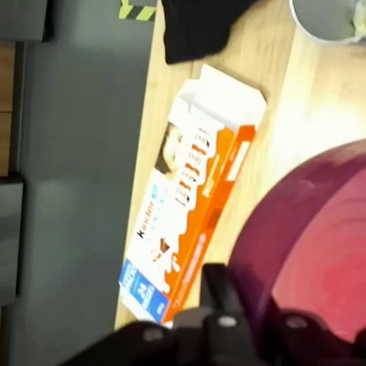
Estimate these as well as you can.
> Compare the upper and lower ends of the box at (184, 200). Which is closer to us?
The upper end
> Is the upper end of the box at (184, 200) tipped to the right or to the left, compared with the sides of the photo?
To the right
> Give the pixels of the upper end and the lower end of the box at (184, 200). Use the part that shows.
(229, 74) and (141, 319)
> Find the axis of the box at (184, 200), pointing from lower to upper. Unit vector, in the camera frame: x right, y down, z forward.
[0.30, -0.87, -0.40]
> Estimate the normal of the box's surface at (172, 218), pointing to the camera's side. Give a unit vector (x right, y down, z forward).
[-0.71, 0.09, -0.70]
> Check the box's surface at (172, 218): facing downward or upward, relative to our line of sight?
Downward
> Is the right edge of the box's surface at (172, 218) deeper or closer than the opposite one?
Closer
